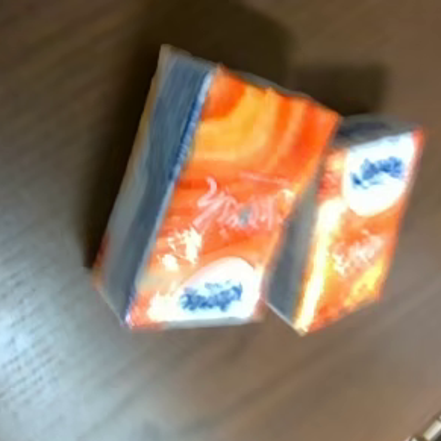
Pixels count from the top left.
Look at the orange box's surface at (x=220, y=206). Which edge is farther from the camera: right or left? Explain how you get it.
Normal (right, down, forward): [0.54, 0.39, -0.75]
Result: the right edge
